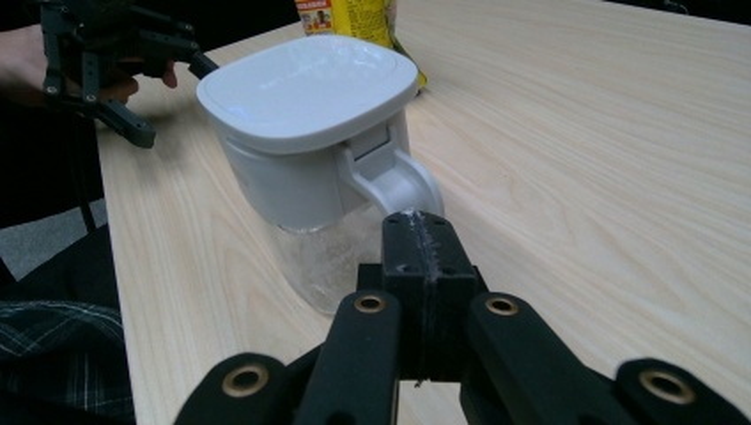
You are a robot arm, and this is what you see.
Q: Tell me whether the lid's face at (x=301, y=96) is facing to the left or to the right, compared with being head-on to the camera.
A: left
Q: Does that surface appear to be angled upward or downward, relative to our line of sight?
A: up
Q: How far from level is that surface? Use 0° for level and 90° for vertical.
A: 2°
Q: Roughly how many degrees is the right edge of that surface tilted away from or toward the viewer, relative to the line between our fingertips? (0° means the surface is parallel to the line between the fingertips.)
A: toward by 6°
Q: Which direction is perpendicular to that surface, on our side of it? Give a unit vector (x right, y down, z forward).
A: x=-0.10, y=-0.69, z=-0.71
